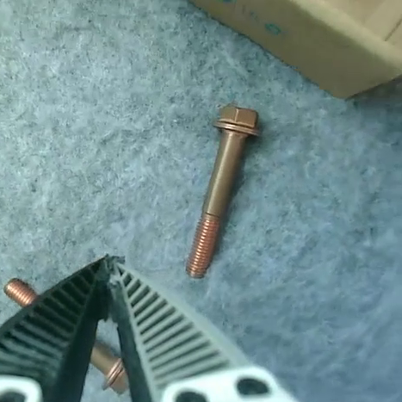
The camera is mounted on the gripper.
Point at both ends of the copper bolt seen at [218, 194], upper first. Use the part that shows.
[242, 107] and [195, 278]
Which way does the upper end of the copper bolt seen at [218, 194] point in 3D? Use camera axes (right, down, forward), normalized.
[0.25, -0.96, -0.15]
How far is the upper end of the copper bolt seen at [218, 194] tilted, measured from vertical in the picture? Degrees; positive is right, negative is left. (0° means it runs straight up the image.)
15
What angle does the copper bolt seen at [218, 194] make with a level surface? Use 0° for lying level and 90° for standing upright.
5°
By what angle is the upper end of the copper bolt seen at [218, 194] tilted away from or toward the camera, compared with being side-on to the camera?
8° toward the camera
